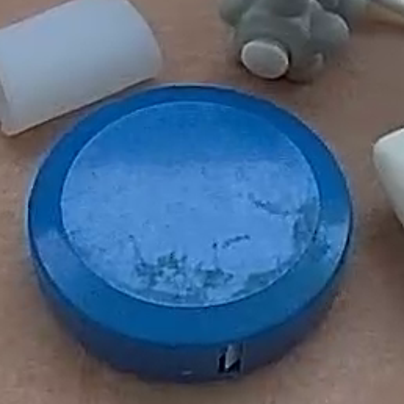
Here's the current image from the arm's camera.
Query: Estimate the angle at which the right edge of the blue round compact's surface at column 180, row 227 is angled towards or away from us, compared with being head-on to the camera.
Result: 1 degree away
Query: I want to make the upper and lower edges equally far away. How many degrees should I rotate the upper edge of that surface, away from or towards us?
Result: turn it 34 degrees towards us
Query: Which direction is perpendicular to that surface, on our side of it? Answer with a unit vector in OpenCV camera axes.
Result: [0.04, -0.58, -0.82]
